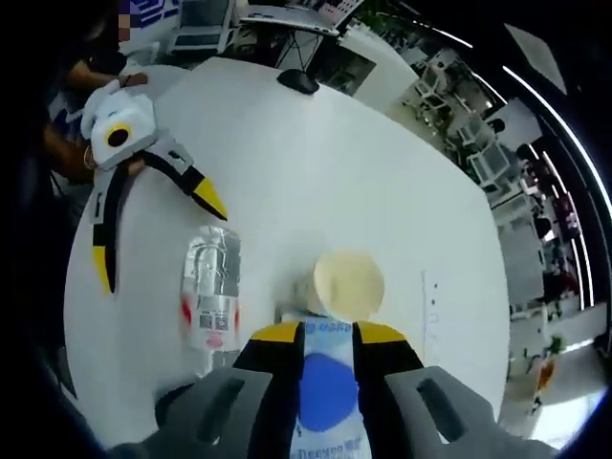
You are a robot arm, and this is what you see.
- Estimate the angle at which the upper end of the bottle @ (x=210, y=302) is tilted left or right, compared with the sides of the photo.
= 0°
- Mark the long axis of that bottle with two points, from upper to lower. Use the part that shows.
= (x=215, y=226) and (x=216, y=378)
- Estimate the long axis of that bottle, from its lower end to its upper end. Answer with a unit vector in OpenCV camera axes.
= (-0.05, -0.92, 0.39)
